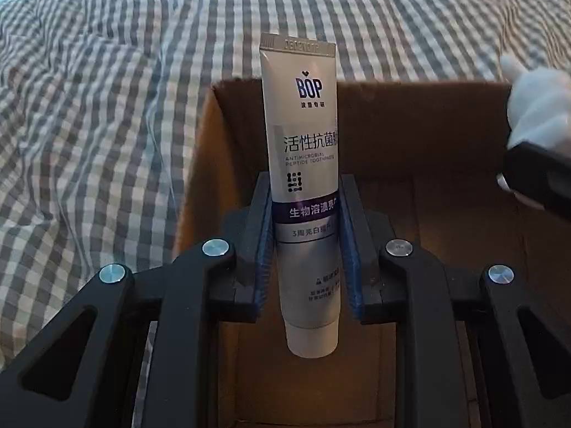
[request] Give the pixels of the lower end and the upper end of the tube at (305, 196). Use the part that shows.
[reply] (315, 358) and (296, 32)
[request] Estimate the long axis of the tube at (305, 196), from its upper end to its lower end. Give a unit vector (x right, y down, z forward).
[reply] [0.06, 0.94, 0.34]
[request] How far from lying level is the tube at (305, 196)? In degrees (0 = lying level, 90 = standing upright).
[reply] 40 degrees
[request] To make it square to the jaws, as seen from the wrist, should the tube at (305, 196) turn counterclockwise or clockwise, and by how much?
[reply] Turn it CW by 4 degrees
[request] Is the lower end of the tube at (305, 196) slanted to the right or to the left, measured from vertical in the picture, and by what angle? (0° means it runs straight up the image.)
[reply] Right by 3 degrees
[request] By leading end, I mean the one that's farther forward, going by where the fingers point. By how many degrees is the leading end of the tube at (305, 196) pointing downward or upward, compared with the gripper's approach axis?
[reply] Up by 75 degrees
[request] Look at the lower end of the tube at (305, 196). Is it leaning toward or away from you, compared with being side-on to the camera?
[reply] Away
